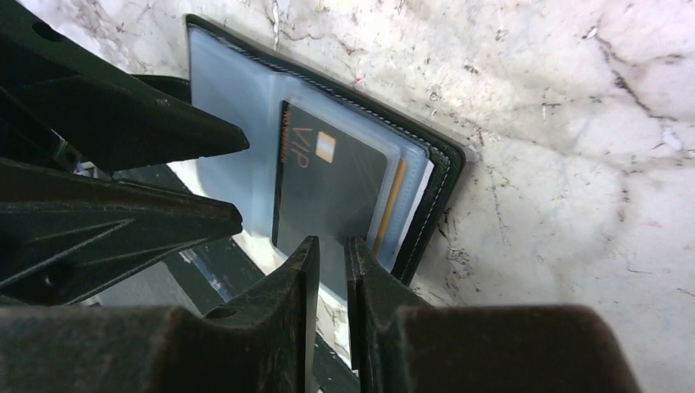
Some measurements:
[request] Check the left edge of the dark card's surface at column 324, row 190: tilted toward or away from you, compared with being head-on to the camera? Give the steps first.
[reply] Normal (right, down, forward): x=-0.62, y=0.34, z=-0.71
Result: away
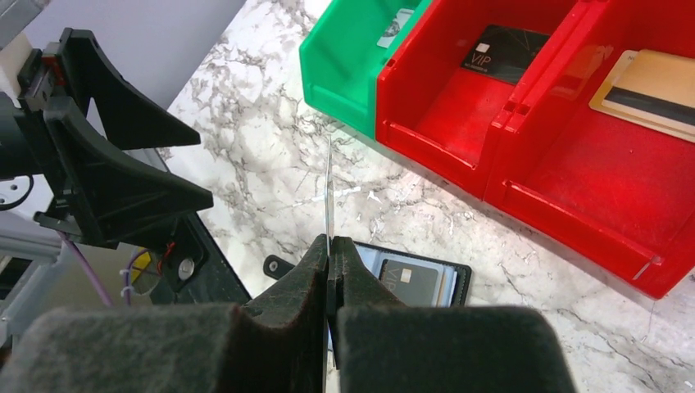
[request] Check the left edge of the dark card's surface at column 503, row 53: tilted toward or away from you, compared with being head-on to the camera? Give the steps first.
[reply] Normal (right, down, forward): x=-0.51, y=-0.33, z=-0.79
Result: away
